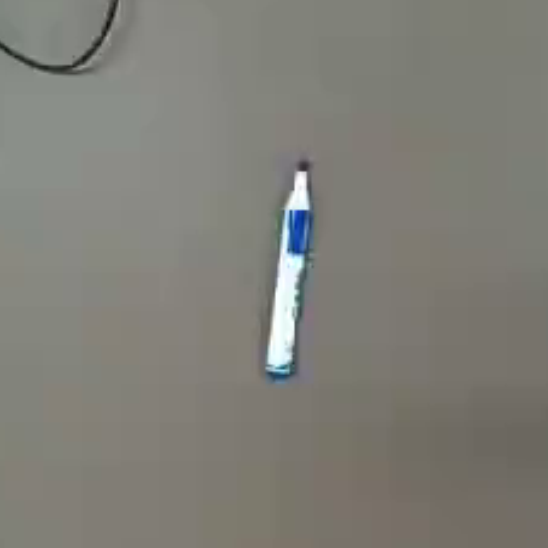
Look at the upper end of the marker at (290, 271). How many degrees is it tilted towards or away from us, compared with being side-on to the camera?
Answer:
towards us by 4°
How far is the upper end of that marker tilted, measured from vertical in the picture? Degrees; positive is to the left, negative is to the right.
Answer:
-7
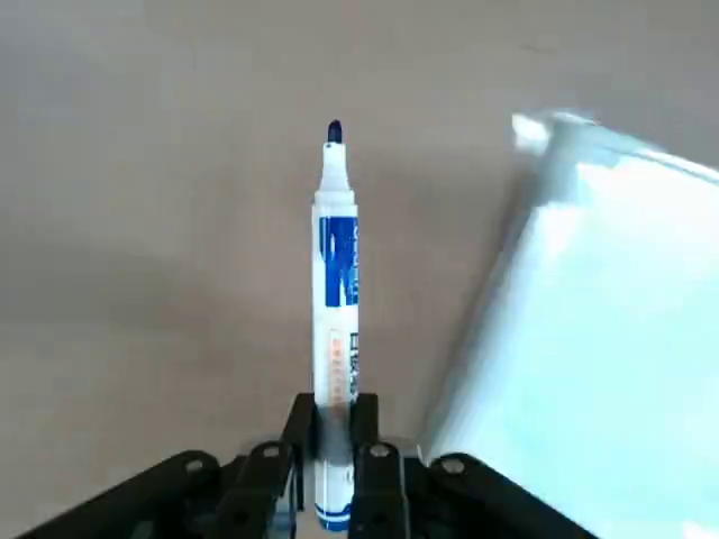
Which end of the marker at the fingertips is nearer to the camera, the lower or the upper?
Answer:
the upper end
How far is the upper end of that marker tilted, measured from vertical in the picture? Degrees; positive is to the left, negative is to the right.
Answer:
0
